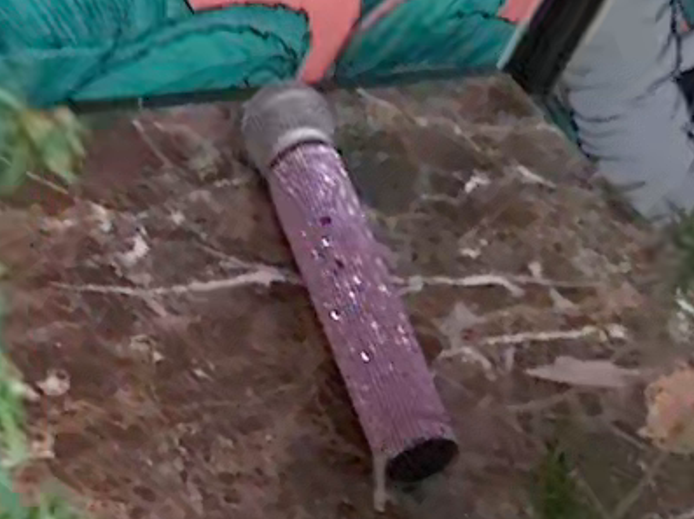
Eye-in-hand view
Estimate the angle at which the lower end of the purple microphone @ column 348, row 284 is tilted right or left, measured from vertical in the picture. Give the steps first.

Ends: lower column 428, row 479; upper column 266, row 87
Result: right by 22°

